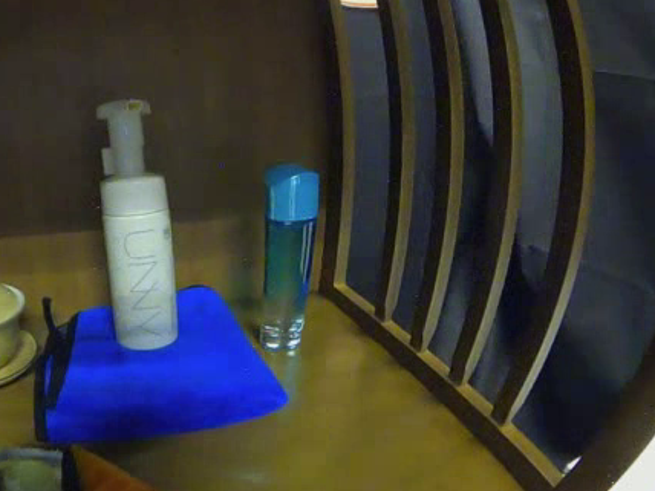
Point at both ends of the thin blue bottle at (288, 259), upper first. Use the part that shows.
(291, 165) and (277, 353)
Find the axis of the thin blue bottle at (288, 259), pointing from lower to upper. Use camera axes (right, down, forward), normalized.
[0.08, -0.91, -0.40]
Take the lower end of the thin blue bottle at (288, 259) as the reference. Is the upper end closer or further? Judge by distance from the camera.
closer
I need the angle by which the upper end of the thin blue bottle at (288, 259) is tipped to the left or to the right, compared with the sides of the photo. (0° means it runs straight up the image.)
4° right
